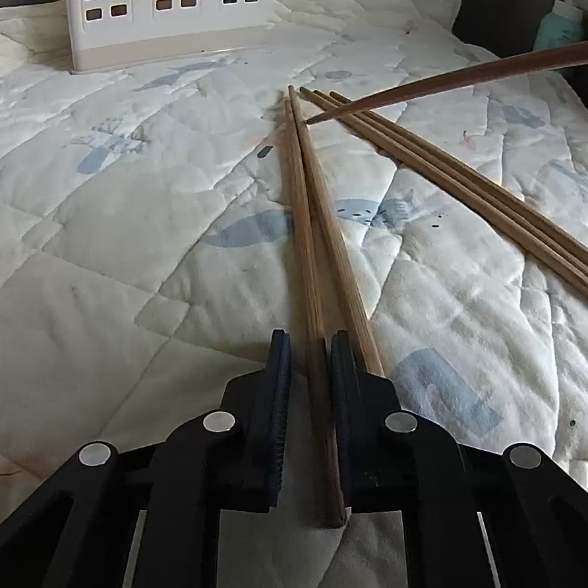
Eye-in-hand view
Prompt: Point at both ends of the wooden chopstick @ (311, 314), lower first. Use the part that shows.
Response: (334, 527) and (289, 99)

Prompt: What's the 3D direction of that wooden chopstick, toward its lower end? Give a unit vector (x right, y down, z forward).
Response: x=0.06, y=0.78, z=-0.63

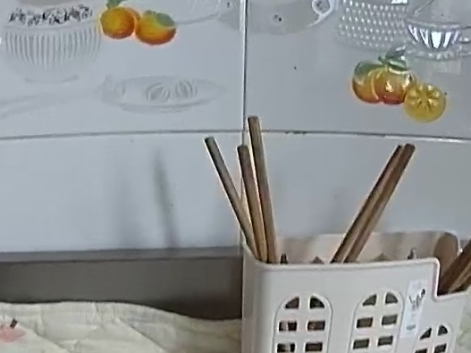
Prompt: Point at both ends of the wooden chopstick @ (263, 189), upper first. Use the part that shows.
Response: (252, 116) and (274, 263)

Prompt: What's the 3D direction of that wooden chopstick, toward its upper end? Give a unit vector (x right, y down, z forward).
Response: x=-0.15, y=-0.97, z=-0.19

